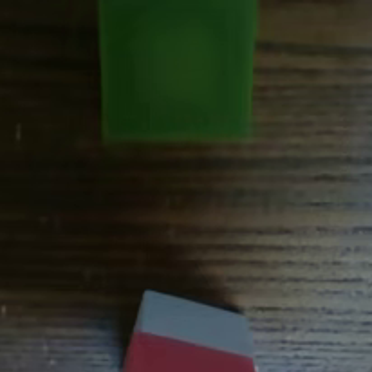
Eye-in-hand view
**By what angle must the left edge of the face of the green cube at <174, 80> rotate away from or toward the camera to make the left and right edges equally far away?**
turn it away from the camera by 1 deg

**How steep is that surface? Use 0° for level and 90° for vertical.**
1 deg

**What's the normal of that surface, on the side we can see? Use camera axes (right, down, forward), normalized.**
[0.05, 0.17, -0.98]

